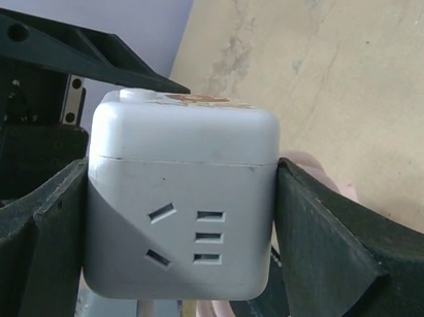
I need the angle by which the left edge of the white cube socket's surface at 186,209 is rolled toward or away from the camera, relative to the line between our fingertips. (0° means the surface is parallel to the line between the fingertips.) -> 4 degrees toward.
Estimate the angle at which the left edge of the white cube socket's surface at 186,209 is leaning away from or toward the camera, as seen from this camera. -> 4 degrees toward.
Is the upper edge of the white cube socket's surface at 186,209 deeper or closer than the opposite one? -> Closer.
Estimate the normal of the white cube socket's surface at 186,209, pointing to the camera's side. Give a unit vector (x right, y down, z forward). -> [0.13, 0.25, -0.96]
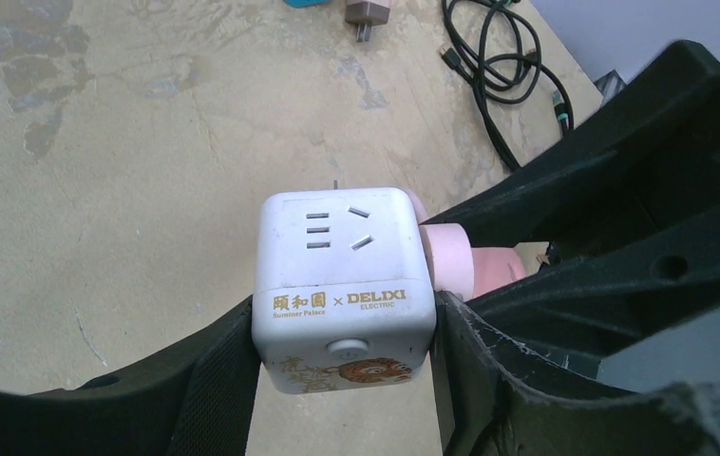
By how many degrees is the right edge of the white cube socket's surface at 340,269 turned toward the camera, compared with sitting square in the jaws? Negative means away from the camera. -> -2
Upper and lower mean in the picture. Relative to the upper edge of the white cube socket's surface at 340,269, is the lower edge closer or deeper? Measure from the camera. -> Closer.
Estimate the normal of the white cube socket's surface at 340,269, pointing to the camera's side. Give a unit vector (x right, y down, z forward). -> [0.01, -0.58, -0.82]
